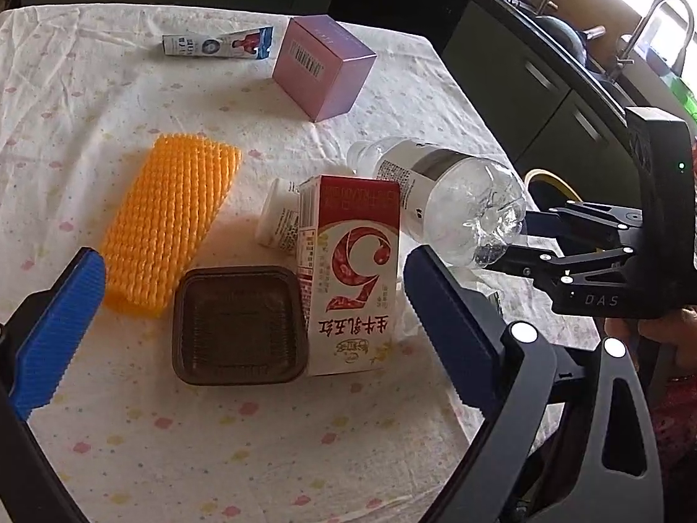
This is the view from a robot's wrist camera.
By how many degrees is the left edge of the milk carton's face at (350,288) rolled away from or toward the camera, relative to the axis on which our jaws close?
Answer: toward by 6°
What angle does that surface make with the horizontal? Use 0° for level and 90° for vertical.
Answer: 30°
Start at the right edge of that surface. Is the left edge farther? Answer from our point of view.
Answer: no
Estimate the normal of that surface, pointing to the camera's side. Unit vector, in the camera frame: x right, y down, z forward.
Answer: (0.37, 0.05, -0.93)
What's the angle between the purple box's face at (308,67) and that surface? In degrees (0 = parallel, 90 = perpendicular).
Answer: 70°
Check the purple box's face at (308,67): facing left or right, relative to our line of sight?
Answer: left
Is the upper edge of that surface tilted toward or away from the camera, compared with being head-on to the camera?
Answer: toward
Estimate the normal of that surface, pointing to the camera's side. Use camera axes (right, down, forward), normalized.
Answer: (-0.66, 0.44, -0.61)
